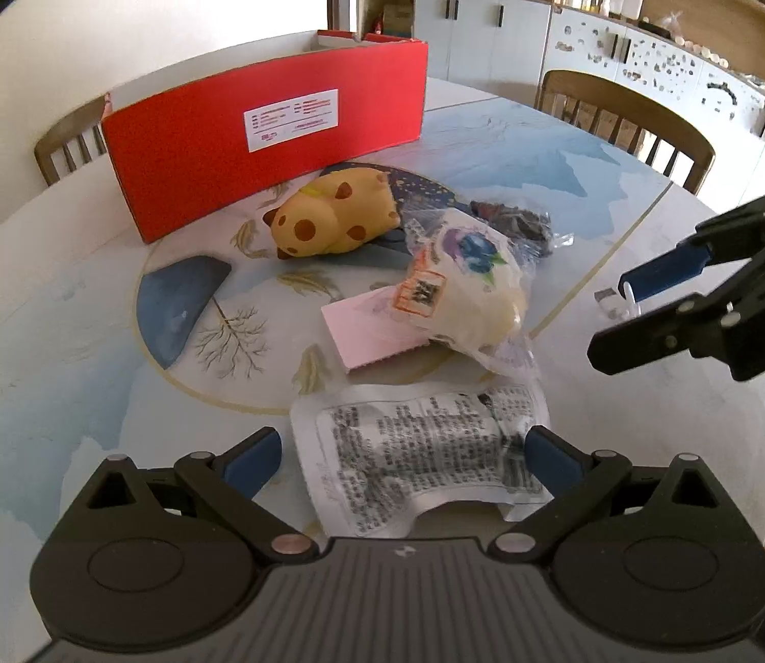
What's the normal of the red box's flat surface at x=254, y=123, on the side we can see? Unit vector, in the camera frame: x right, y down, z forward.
x=0.60, y=0.65, z=-0.46

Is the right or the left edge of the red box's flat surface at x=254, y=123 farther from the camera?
Right.

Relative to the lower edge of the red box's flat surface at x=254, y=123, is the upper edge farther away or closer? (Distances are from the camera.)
Closer.

